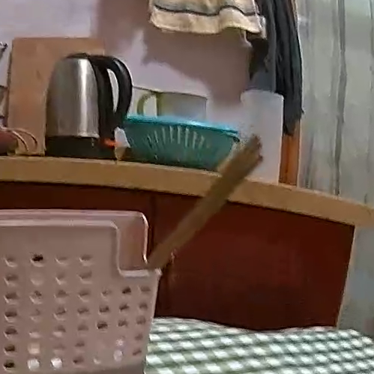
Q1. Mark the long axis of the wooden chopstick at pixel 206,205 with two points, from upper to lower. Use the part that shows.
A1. 261,141 and 150,269

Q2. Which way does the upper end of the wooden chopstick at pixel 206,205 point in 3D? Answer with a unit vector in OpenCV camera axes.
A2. x=0.64, y=-0.75, z=-0.17

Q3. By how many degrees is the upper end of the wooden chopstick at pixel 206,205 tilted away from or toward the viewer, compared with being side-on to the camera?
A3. 10° toward the viewer

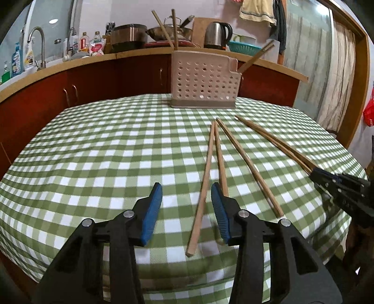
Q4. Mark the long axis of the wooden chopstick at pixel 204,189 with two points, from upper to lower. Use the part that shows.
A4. 213,120 and 190,256

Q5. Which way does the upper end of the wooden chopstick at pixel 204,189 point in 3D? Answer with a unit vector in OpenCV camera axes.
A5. x=0.21, y=-0.59, z=0.78

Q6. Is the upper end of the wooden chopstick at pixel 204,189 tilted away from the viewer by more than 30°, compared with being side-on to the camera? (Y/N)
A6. Y

